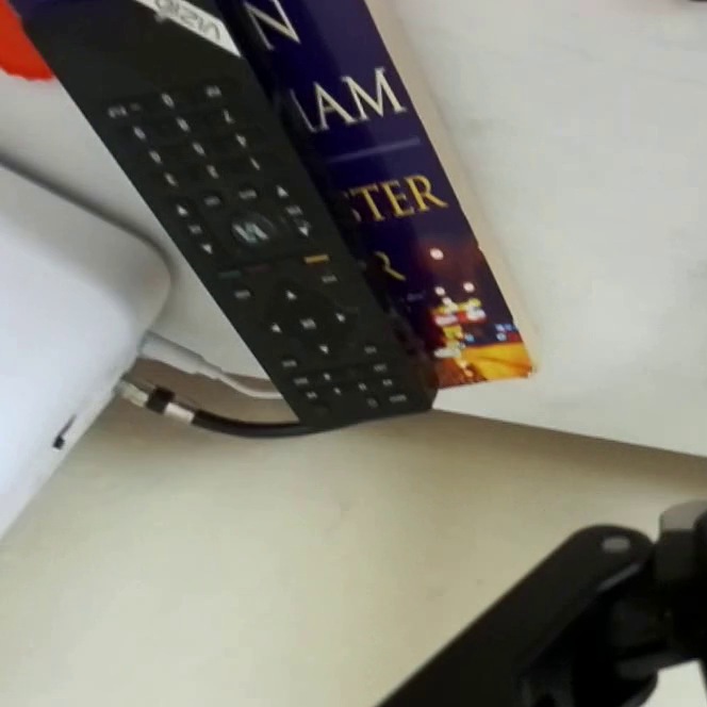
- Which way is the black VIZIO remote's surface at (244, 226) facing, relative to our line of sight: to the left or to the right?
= To the left.
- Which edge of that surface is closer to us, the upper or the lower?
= The upper edge.
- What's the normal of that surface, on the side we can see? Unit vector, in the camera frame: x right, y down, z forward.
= (-0.25, 0.65, -0.72)
